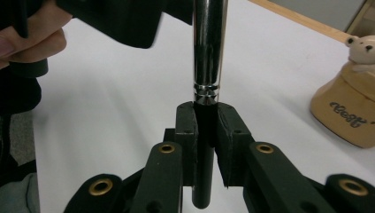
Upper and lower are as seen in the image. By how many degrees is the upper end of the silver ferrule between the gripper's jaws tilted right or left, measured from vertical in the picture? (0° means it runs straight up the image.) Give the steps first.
Ends: upper 210,0; lower 205,105
Result: 3 degrees right
